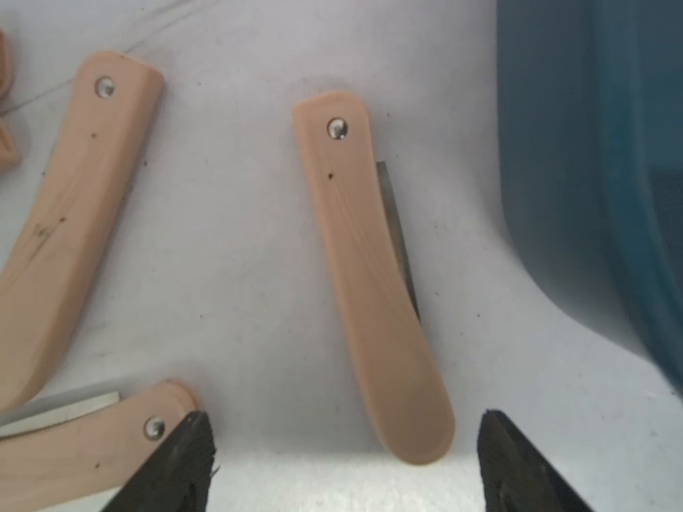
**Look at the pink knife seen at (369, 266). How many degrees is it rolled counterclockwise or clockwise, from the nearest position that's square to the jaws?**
17 degrees CCW.

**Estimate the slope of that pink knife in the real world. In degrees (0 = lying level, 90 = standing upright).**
1 degree.

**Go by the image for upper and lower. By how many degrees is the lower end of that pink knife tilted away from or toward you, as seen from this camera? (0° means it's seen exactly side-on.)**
8 degrees away.

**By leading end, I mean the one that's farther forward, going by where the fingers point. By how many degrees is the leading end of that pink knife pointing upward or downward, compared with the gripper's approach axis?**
61 degrees up.

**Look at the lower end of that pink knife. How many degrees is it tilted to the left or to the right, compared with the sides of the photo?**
14 degrees right.

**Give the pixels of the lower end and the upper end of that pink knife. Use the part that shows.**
(421, 465) and (325, 93)

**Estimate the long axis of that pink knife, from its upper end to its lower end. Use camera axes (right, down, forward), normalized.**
(0.26, 0.96, 0.07)

